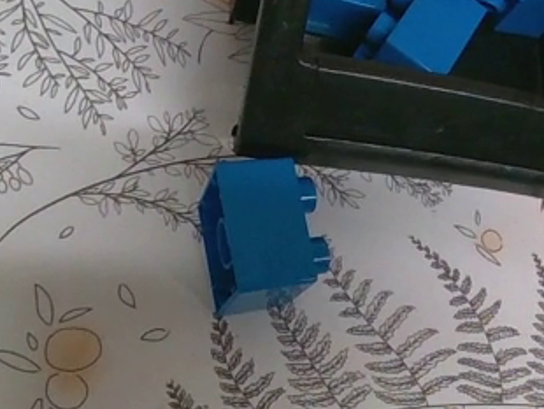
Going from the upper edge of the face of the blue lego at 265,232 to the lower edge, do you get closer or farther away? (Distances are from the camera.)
Closer

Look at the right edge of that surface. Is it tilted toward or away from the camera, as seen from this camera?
Away from the camera

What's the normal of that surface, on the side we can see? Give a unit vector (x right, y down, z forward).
(0.21, -0.30, -0.93)

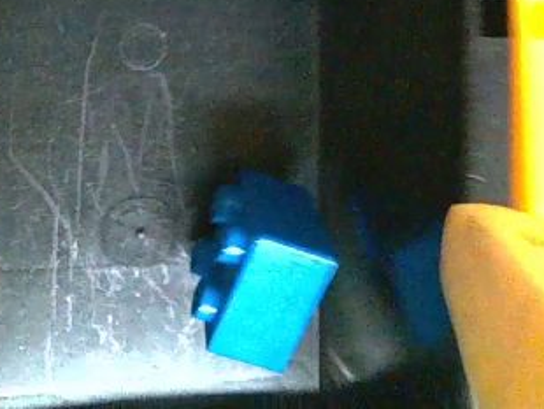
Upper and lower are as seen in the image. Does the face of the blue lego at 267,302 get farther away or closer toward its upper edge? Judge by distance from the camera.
Closer

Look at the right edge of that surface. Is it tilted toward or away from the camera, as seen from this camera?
Away from the camera

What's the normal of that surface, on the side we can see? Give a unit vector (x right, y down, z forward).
(0.16, 0.45, -0.88)

